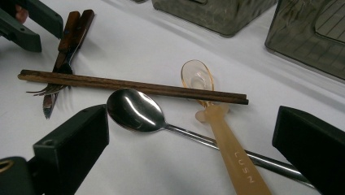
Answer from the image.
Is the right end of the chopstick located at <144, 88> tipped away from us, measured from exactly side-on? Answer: nope
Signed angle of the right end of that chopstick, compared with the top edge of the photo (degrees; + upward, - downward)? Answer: -7
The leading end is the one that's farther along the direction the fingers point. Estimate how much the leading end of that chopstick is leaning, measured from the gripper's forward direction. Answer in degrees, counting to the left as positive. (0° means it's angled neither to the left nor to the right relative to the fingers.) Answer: 73
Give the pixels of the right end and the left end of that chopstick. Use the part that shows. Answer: <248, 100> and <18, 73>
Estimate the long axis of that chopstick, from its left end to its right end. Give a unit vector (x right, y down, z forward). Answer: (0.96, 0.12, -0.27)
